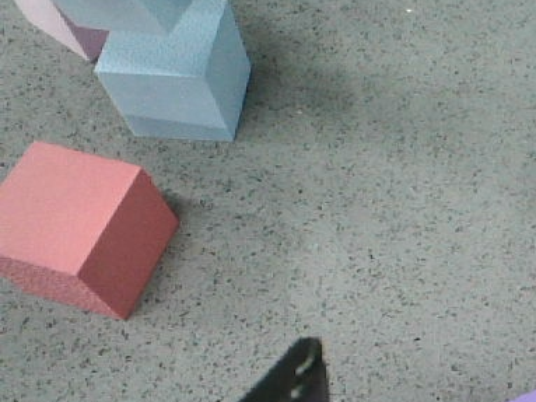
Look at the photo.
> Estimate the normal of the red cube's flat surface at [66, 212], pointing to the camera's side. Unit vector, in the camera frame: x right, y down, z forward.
(-0.19, -0.49, -0.85)
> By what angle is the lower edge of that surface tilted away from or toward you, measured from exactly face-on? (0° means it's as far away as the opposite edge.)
Toward me by 32 degrees
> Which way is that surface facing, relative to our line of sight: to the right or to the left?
To the left
